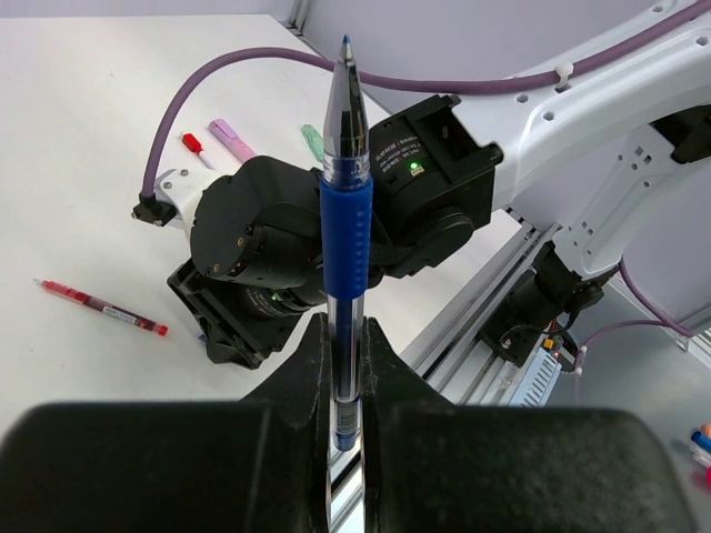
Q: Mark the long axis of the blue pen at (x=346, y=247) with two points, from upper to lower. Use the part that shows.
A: (x=348, y=36) and (x=344, y=450)
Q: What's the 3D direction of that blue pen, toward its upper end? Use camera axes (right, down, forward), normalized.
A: x=0.02, y=-0.77, z=-0.64
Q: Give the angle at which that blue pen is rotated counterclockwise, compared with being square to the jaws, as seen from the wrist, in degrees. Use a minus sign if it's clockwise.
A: -1
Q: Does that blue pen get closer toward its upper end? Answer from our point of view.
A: Yes.
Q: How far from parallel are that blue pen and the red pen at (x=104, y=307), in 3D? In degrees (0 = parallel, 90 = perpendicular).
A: 68 degrees.
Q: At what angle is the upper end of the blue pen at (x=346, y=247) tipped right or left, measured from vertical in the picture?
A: 1 degree right.
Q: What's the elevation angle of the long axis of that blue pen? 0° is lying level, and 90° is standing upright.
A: 67 degrees.
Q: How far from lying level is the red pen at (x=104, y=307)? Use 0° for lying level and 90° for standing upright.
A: 1 degree.
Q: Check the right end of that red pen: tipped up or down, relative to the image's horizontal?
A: Down.
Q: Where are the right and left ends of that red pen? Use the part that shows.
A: (x=166, y=332) and (x=34, y=279)
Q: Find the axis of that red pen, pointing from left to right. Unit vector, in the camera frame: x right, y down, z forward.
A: x=0.91, y=0.40, z=0.13
